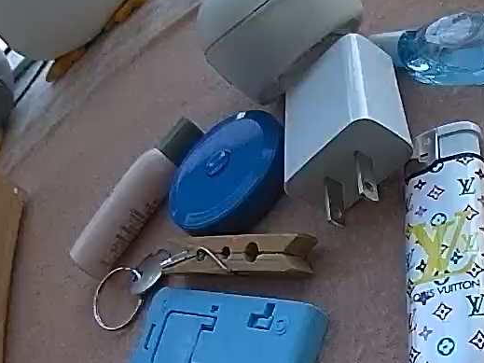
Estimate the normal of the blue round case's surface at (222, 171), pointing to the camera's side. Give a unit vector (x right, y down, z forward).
(-0.58, -0.53, -0.61)

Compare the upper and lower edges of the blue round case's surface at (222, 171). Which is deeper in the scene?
The upper edge

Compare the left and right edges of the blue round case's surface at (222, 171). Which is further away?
The left edge

